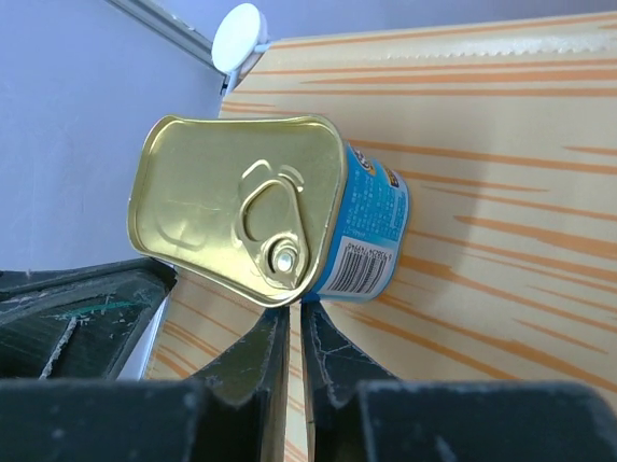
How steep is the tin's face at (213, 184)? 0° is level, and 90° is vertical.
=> 2 deg
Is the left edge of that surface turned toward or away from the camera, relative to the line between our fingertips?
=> away
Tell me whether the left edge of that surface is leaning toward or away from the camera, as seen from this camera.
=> away
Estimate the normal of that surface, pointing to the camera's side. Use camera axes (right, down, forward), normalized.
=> [-0.59, -0.17, -0.79]
